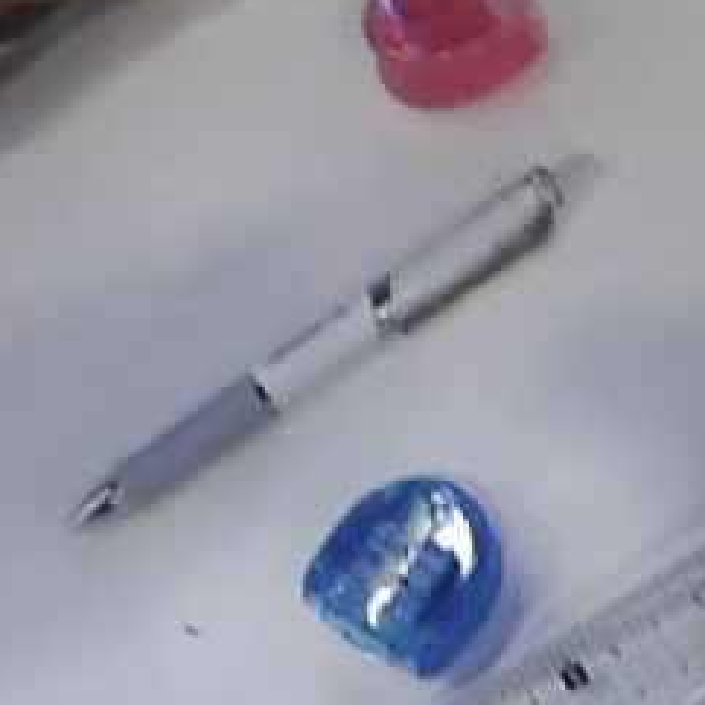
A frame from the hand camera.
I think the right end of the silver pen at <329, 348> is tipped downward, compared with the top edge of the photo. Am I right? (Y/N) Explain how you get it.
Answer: Ends: right <597, 166>; left <68, 524>
Result: N
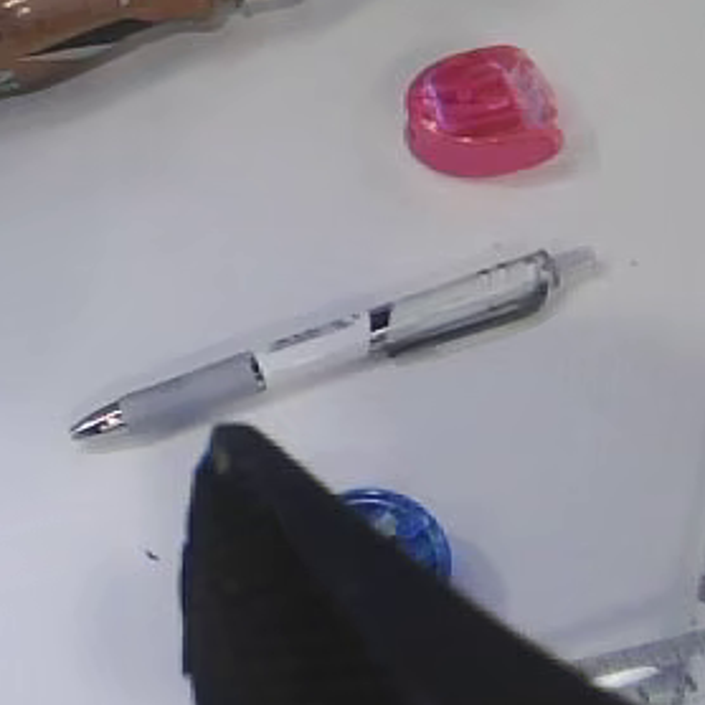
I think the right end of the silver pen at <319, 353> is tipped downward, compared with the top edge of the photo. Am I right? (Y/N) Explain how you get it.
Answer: Ends: right <596, 261>; left <72, 436>
Result: N
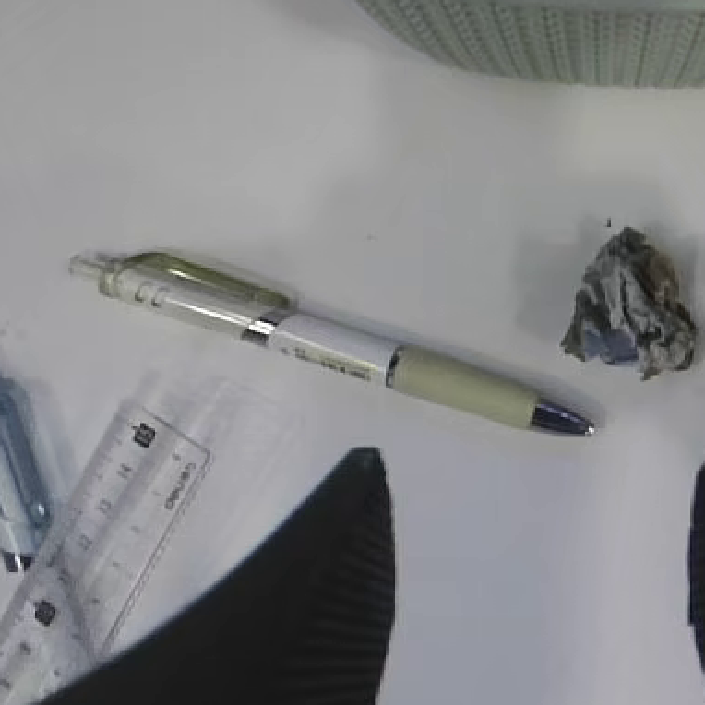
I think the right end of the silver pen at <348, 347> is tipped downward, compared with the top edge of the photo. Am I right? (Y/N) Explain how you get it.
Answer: Ends: right <592, 434>; left <76, 250>
Result: Y
